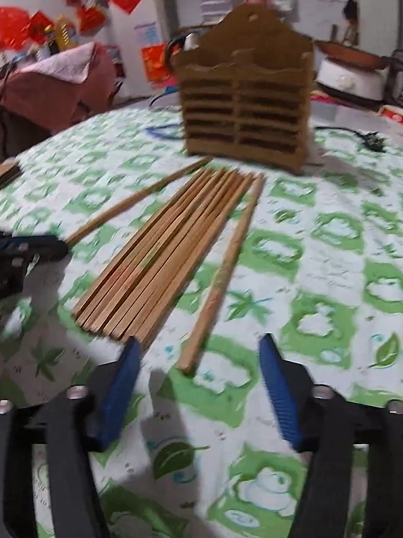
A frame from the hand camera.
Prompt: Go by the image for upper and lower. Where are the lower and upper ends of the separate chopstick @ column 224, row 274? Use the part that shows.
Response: column 184, row 374 and column 262, row 173

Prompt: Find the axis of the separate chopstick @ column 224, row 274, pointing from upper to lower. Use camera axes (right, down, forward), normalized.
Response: x=-0.33, y=0.71, z=-0.62

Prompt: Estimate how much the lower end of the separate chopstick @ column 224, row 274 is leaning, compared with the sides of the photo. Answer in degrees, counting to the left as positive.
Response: 21

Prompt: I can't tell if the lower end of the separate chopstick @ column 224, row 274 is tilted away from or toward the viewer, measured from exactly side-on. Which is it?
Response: Toward.

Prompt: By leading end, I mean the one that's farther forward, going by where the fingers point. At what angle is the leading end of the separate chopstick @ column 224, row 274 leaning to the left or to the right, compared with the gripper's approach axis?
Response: Right by 23 degrees.

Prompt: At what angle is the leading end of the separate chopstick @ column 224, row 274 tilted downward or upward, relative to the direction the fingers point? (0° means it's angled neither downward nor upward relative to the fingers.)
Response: Up by 35 degrees.

